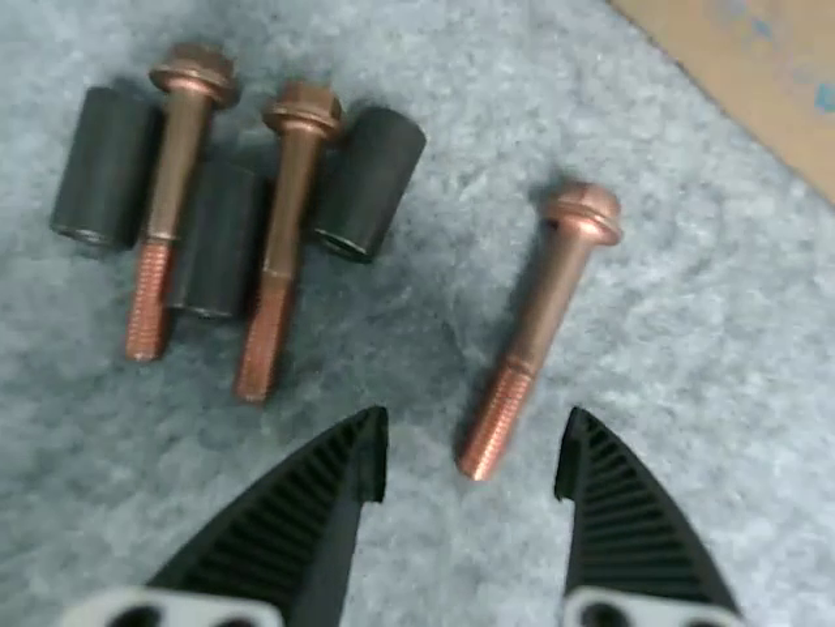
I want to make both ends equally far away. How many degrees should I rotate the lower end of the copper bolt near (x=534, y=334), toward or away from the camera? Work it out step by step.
Ends: lower (x=470, y=478); upper (x=600, y=187)
Axis, upper to lower (right, down, forward): [-0.42, 0.91, -0.05]
Result: Turn it 6 degrees away from the camera
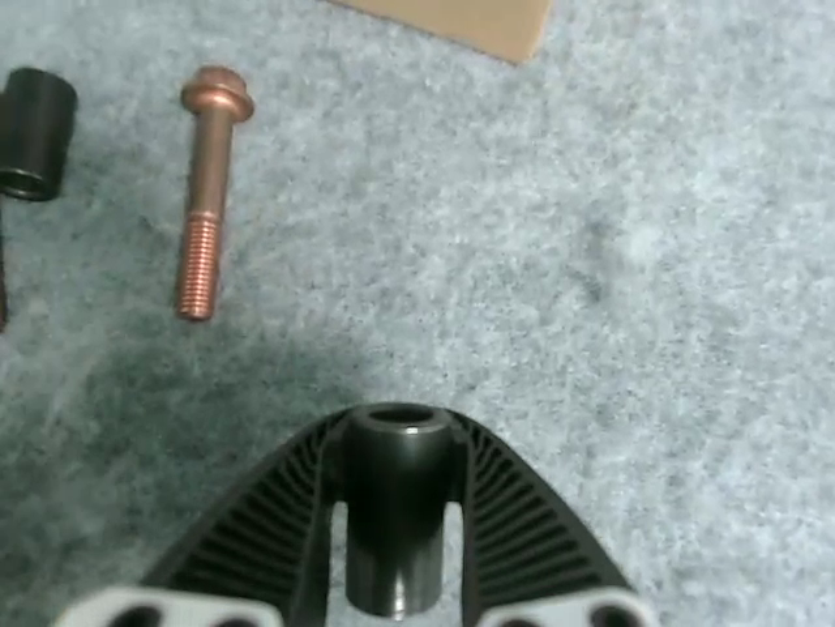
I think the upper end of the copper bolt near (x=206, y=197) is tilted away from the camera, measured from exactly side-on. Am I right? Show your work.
Ends: upper (x=221, y=67); lower (x=192, y=320)
Axis, lower to upper (right, down, forward): [0.03, -0.97, 0.23]
Result: Yes
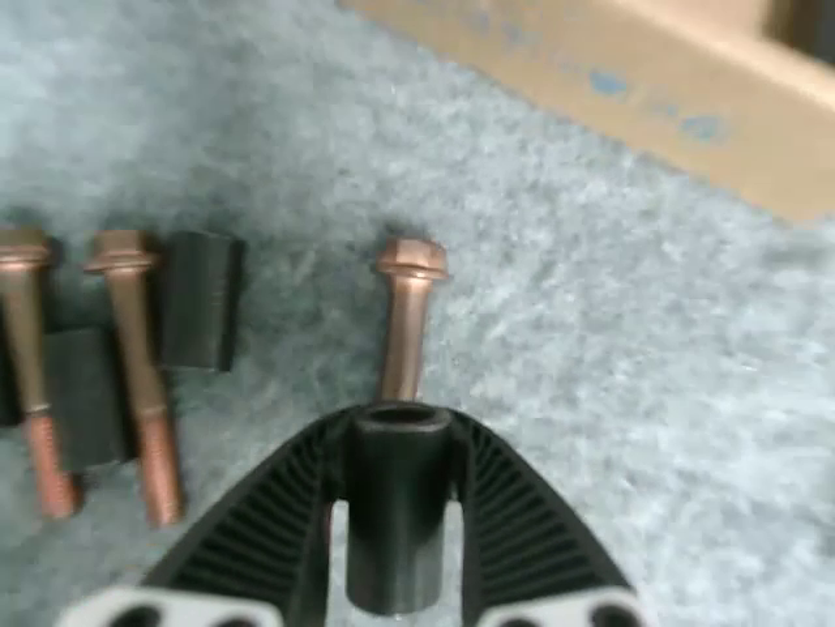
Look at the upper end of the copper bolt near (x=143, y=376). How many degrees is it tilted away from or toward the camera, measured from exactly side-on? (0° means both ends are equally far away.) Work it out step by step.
Ends: upper (x=115, y=230); lower (x=171, y=523)
Axis, lower to upper (right, down, forward): [-0.15, -0.99, -0.07]
Result: 6 degrees toward the camera
